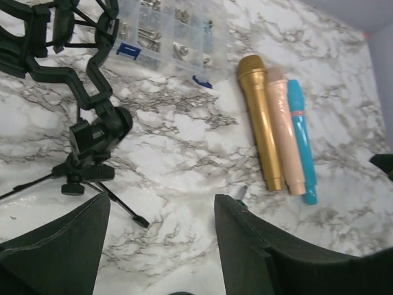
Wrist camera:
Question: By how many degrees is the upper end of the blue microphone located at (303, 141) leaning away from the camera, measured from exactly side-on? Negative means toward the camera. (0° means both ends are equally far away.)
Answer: 3

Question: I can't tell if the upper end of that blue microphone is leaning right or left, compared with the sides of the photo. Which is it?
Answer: left

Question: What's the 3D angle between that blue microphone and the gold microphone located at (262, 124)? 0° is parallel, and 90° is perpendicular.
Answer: 2°

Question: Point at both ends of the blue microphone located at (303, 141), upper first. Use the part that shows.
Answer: (291, 79) and (315, 204)

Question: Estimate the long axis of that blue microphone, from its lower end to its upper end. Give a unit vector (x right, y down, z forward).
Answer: [-0.18, -0.98, 0.10]

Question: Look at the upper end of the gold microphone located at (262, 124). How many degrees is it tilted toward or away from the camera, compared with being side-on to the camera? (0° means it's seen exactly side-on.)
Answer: 7° away

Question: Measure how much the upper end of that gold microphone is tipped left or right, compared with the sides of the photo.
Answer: 12° left

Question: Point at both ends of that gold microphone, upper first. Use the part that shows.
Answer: (247, 56) and (276, 190)

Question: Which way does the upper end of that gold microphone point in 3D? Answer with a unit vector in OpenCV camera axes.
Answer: [-0.21, -0.98, 0.08]

